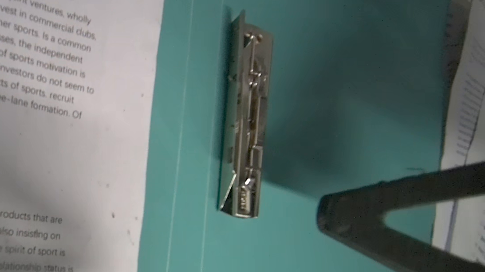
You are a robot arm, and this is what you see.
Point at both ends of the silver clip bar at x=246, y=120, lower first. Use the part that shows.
x=238, y=217 and x=256, y=9
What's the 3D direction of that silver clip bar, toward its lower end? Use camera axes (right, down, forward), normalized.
x=-0.03, y=0.96, z=-0.29
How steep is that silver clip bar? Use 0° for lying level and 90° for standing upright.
1 deg
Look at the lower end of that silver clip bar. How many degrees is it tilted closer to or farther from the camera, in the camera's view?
closer to the camera by 20 deg
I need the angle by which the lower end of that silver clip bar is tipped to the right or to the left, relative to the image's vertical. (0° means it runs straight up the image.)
to the left by 5 deg
